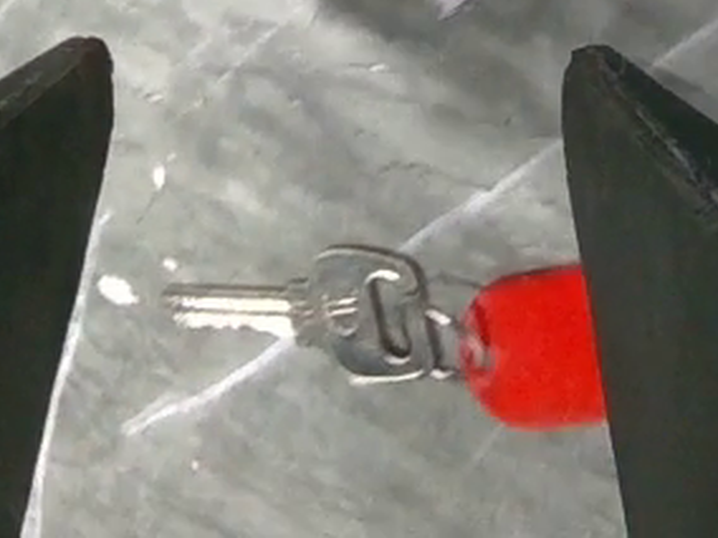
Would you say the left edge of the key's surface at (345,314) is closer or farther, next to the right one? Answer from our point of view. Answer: farther
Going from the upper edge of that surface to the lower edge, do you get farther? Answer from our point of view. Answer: yes
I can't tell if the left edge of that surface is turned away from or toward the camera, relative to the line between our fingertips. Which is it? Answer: away from the camera
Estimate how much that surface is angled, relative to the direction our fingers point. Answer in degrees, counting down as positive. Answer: -34
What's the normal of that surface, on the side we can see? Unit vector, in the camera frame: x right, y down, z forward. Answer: (-0.40, 0.50, -0.76)
